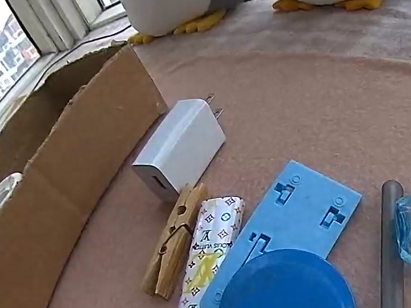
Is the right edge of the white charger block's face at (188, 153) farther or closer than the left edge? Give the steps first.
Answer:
Normal (right, down, forward): [0.74, 0.05, -0.67]
Result: farther
